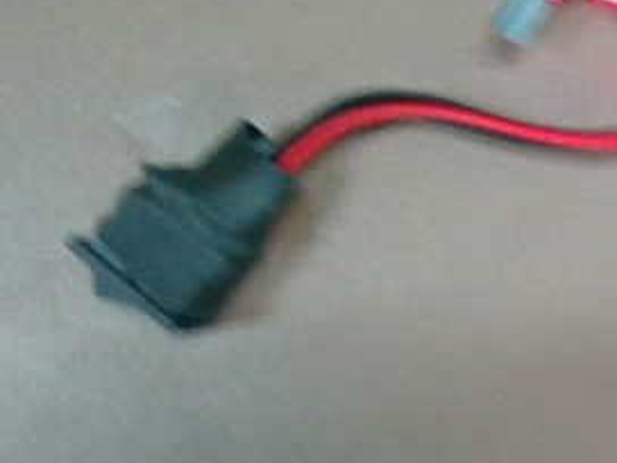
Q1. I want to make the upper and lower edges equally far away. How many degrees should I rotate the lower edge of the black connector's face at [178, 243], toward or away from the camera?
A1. turn it 2 deg toward the camera

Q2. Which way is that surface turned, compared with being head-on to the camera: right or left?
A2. left

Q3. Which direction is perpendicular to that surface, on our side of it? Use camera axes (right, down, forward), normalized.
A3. [-0.32, 0.01, -0.95]

